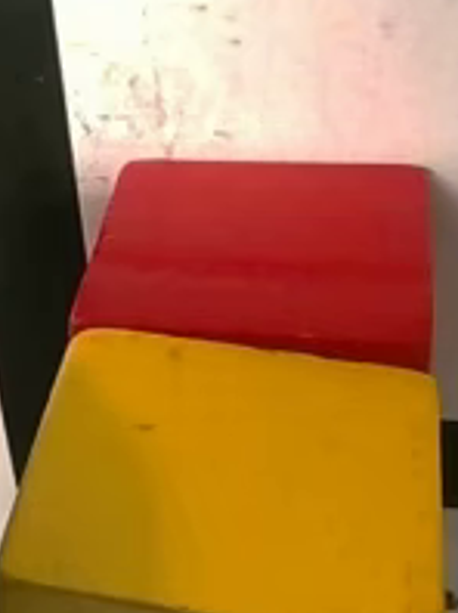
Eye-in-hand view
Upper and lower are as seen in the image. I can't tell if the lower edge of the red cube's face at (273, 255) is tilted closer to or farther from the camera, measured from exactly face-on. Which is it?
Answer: closer
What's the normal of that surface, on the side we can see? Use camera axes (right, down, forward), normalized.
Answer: [0.03, -0.82, -0.57]
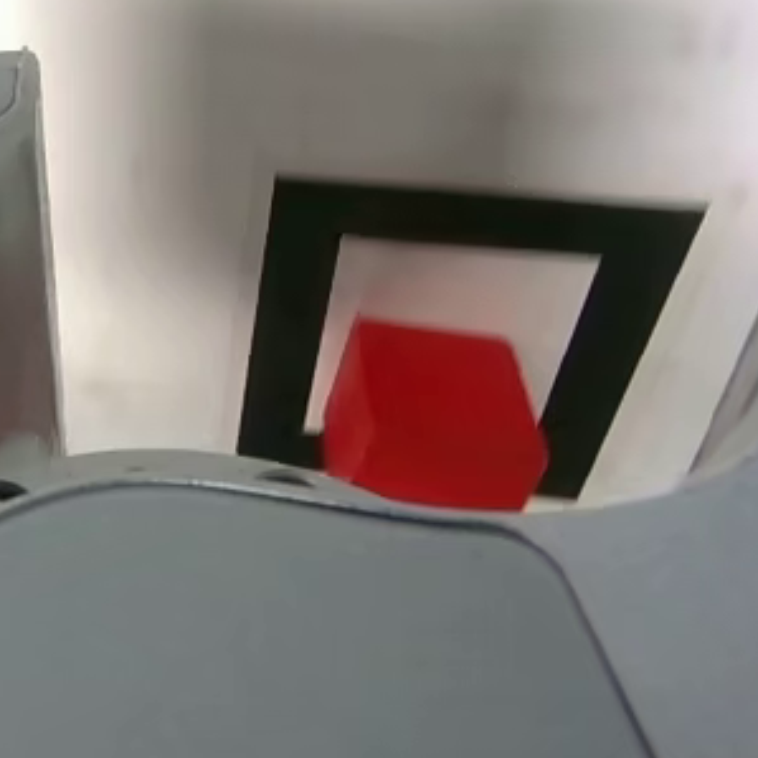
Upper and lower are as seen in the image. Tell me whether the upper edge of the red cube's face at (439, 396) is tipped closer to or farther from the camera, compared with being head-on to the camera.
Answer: farther
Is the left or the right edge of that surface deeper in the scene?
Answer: the right edge
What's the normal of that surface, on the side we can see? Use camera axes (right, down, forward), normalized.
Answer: [0.25, -0.70, -0.67]
